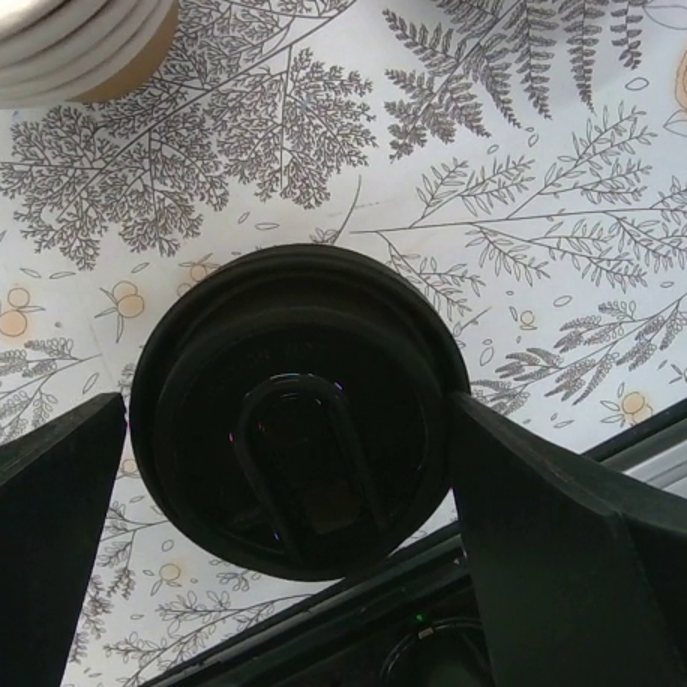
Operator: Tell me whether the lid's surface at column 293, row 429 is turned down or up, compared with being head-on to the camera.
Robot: Down
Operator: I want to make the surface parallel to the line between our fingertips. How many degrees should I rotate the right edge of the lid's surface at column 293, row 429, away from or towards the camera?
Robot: Turn it towards the camera by 1 degree
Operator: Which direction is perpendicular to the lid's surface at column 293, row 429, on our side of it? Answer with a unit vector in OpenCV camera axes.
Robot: x=0.09, y=0.39, z=-0.91
